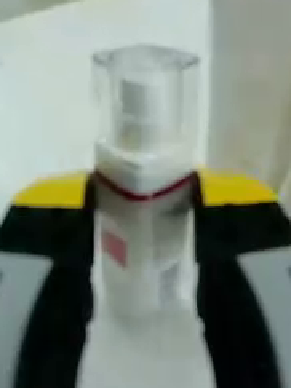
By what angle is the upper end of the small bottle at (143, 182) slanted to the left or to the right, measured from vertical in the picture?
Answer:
To the right by 2 degrees
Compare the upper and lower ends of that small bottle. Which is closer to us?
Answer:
The upper end
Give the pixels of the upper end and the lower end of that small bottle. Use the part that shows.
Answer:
(149, 45) and (137, 316)
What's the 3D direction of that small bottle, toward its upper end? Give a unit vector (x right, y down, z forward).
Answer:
x=0.04, y=-0.81, z=-0.58
